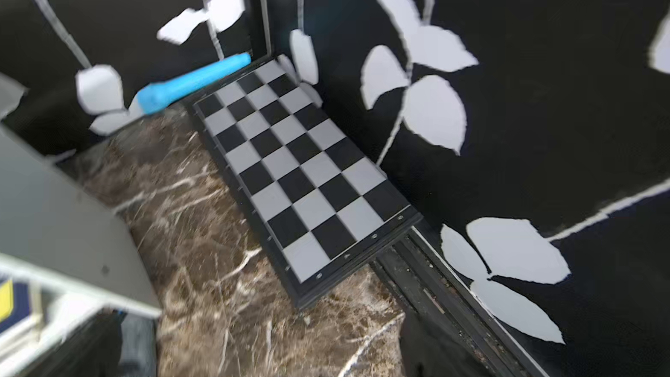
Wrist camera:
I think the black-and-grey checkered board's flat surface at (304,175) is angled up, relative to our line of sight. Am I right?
Yep

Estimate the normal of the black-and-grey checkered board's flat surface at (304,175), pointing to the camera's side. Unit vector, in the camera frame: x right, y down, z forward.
x=0.09, y=-0.45, z=-0.89

